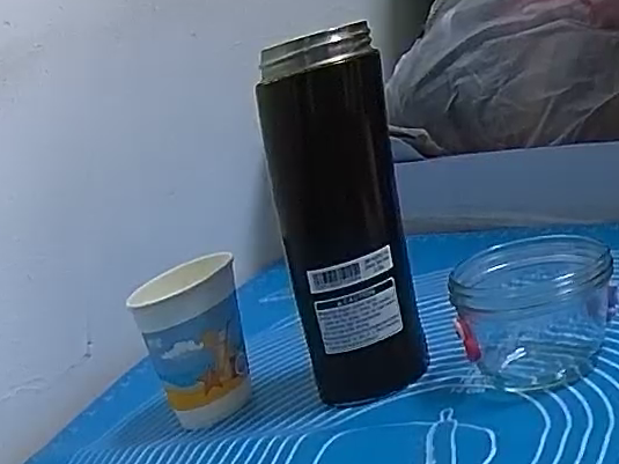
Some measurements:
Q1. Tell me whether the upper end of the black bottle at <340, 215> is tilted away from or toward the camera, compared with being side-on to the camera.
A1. toward

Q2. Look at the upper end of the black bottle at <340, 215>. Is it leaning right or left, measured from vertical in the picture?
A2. left

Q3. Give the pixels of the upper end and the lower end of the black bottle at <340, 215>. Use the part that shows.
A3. <320, 32> and <375, 398>

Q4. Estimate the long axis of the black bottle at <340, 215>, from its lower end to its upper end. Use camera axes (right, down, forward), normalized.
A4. x=-0.23, y=-0.96, z=-0.14

